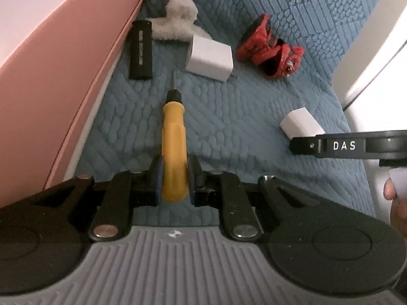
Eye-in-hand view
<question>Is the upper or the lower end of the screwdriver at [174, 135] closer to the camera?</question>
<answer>the lower end</answer>
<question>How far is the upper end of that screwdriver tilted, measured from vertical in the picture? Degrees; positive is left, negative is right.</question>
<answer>1</answer>
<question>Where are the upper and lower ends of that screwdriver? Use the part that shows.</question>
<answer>[172, 69] and [176, 202]</answer>
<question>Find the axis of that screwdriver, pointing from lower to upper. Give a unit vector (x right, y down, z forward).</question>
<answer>(-0.11, -0.71, 0.70)</answer>
